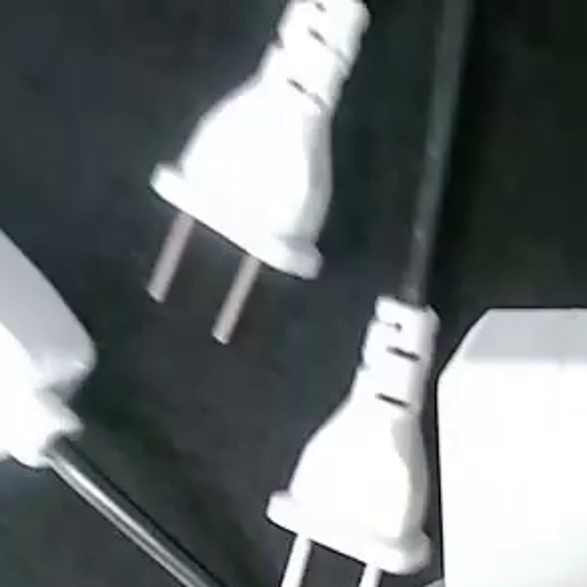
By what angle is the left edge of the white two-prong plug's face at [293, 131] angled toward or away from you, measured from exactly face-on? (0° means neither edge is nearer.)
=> away from me by 5 degrees
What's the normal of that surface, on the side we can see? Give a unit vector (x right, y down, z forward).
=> (-0.09, -0.02, -1.00)
